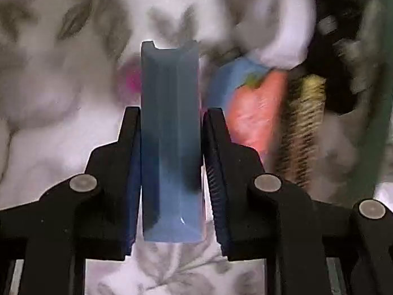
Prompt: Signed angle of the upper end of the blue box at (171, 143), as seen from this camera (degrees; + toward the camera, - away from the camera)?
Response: -5

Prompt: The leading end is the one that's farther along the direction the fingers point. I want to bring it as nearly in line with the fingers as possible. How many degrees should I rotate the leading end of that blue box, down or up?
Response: Turn it 51 degrees down

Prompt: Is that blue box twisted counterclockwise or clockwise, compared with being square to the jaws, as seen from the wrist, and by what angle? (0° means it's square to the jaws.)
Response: 0 degrees

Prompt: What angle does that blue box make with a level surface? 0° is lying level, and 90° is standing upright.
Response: 7 degrees

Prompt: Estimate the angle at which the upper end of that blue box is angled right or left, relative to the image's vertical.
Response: 0 degrees

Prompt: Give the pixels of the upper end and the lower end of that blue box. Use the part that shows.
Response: (170, 42) and (172, 244)

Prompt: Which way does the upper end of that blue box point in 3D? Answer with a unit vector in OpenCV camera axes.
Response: [-0.02, -1.00, 0.07]

